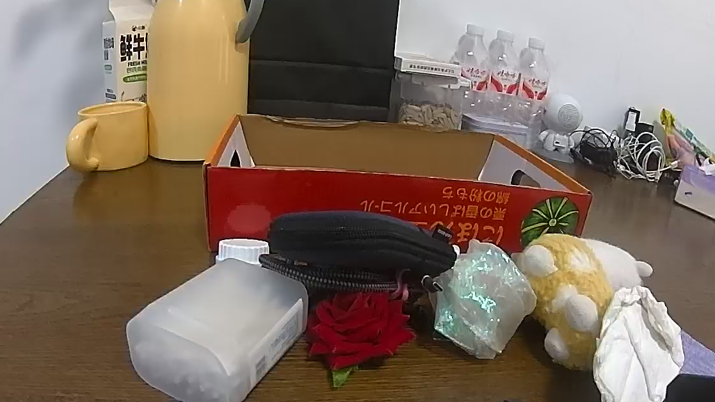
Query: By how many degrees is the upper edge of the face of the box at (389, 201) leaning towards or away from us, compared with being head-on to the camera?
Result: Towards by 24 degrees.
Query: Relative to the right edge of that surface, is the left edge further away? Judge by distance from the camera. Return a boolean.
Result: False
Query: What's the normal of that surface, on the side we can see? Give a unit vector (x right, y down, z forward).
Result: x=0.13, y=0.39, z=-0.91
